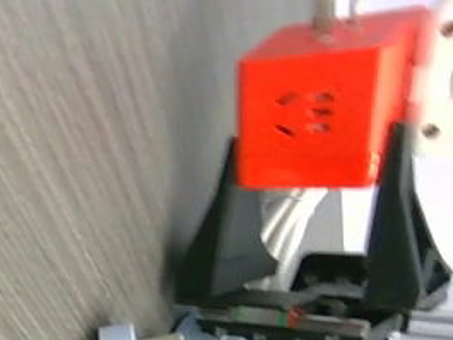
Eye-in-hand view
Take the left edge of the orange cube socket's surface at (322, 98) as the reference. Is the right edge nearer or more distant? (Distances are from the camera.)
nearer
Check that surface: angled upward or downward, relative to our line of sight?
downward
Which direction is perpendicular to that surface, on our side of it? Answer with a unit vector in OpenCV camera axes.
(-0.34, 0.25, -0.90)
